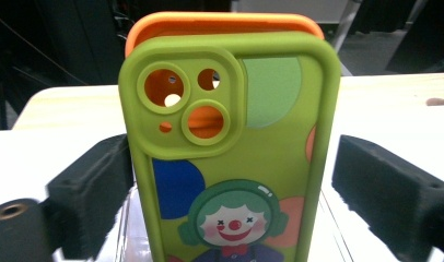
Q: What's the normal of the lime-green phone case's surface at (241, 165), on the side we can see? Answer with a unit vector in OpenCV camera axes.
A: [0.11, 0.36, -0.93]
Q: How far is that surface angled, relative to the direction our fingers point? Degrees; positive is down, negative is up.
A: 4
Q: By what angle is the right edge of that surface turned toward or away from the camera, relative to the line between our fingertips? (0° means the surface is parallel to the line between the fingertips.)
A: away by 4°
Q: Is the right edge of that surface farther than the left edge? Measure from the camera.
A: yes
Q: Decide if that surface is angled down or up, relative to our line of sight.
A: down
